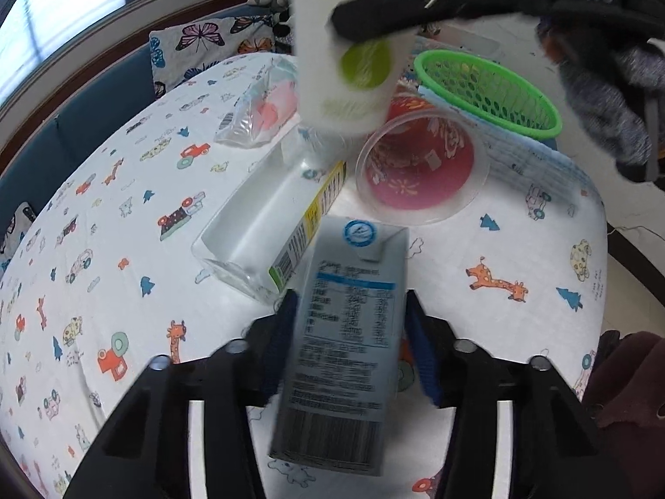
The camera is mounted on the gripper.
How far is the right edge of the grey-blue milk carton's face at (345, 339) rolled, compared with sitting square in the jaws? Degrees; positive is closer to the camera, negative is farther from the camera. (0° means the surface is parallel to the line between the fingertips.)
-1
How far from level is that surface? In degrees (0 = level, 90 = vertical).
3 deg
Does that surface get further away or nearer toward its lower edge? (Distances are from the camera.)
nearer
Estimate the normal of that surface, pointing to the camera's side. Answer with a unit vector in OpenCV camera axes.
x=-0.02, y=-0.52, z=-0.86
